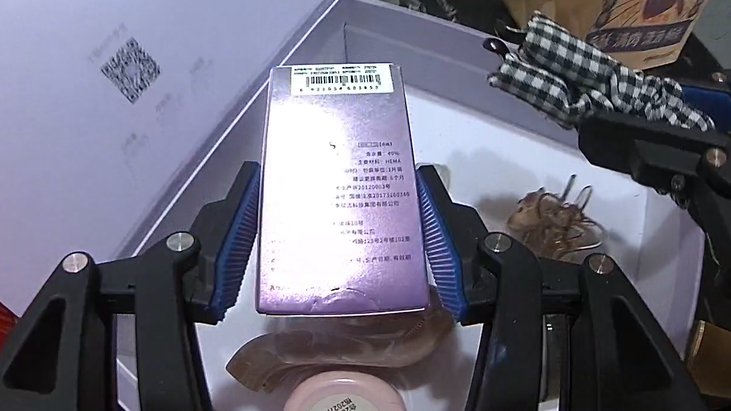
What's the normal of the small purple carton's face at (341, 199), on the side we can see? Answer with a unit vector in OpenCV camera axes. x=0.09, y=-0.29, z=-0.95
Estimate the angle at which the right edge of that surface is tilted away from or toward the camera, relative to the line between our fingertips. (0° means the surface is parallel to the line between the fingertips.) 0 degrees
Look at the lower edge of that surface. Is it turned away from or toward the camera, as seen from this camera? toward the camera
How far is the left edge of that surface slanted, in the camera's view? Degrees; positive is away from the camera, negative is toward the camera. -2
